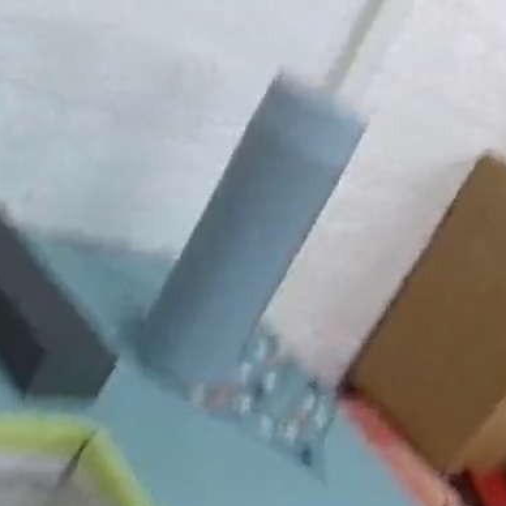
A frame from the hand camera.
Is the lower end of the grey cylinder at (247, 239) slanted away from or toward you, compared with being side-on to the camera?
away from me
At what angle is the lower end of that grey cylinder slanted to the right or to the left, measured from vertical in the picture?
28° to the left
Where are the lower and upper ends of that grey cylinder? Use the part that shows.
(169, 382) and (320, 95)
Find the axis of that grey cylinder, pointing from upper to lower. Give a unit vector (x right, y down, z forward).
x=-0.46, y=0.84, z=0.28
